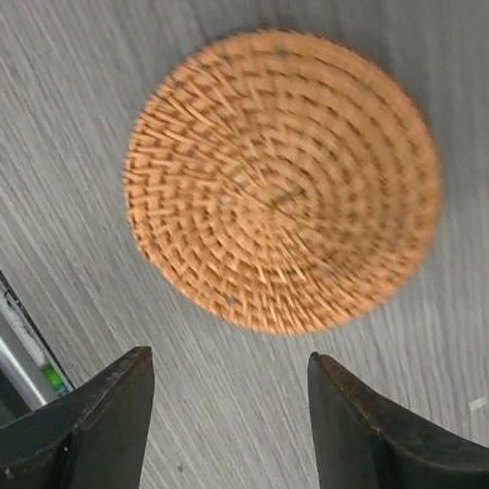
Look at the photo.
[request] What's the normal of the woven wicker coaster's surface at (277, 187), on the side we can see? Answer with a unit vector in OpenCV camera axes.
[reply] (-0.15, 0.41, -0.90)
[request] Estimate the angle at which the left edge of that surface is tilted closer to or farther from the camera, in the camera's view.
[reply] Farther from the camera by 6°.
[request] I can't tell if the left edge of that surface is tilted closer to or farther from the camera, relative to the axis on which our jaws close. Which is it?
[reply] Farther from the camera.
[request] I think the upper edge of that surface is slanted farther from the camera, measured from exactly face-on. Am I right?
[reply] No.
